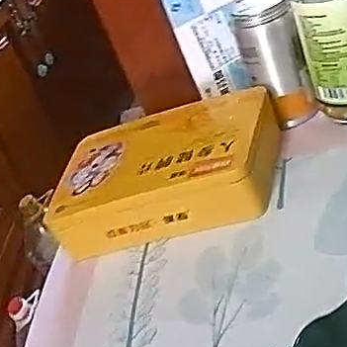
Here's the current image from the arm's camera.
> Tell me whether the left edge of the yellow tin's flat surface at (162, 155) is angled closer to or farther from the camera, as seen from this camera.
Farther
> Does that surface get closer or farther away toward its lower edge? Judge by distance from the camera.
Closer
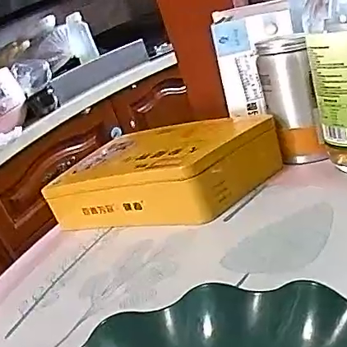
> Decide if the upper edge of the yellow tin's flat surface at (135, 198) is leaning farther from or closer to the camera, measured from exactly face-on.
Closer
